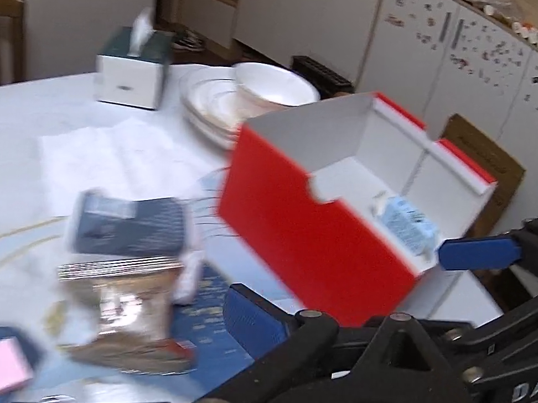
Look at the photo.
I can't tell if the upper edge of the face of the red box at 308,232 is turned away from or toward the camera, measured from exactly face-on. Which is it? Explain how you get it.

Normal (right, down, forward): [-0.67, 0.27, -0.69]
Result: toward the camera

